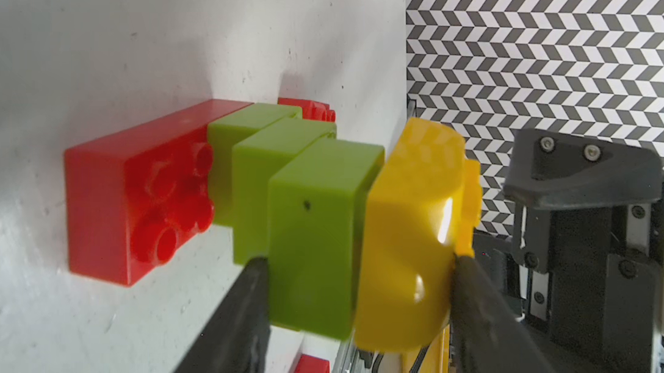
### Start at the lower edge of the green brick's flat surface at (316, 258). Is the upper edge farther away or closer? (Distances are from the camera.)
closer

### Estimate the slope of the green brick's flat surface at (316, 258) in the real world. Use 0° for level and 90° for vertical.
87°

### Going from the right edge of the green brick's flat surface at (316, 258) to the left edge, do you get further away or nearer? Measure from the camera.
further away

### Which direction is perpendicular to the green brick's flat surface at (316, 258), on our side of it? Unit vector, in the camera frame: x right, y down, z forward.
(-0.27, 0.31, -0.91)

